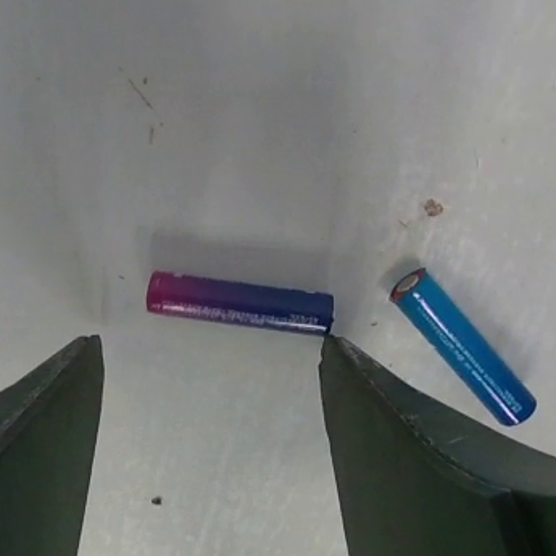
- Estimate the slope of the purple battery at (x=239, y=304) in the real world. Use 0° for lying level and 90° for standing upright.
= 2°
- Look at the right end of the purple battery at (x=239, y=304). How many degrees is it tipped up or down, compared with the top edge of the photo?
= 8° down
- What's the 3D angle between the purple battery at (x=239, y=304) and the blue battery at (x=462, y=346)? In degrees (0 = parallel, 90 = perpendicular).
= 40°
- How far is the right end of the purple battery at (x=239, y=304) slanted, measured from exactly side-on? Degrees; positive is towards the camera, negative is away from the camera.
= -2
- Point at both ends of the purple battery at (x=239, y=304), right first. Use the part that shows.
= (x=333, y=317) and (x=147, y=291)
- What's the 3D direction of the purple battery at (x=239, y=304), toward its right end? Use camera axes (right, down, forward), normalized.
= x=0.99, y=0.14, z=0.08
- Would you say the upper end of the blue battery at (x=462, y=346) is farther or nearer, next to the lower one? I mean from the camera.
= nearer
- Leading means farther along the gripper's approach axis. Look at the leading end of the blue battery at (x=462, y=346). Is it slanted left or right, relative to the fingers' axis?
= left
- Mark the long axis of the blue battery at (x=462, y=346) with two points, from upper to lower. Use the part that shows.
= (x=403, y=278) and (x=525, y=420)
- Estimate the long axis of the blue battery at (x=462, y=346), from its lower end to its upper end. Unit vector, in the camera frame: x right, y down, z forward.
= x=-0.65, y=-0.73, z=-0.21
